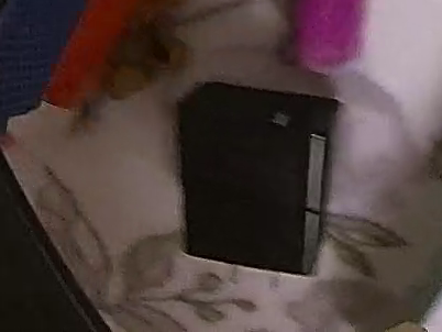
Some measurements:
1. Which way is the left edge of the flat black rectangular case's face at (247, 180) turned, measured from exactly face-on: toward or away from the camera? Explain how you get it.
Normal (right, down, forward): (-0.26, 0.46, -0.85)
Result: Away from the camera
